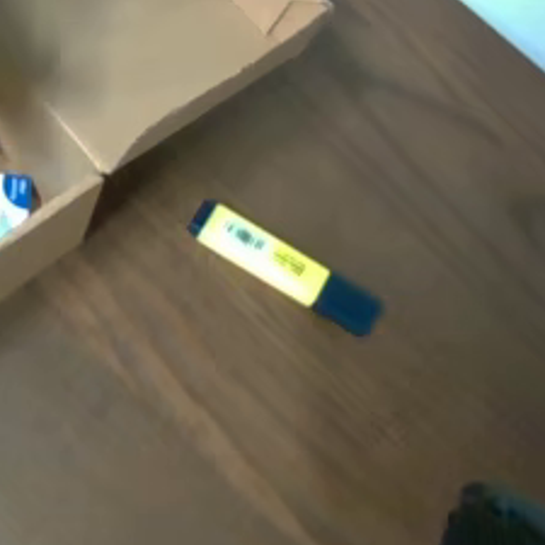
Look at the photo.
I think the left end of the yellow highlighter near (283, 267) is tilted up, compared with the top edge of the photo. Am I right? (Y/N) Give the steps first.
Ends: left (195, 215); right (376, 321)
Result: Y

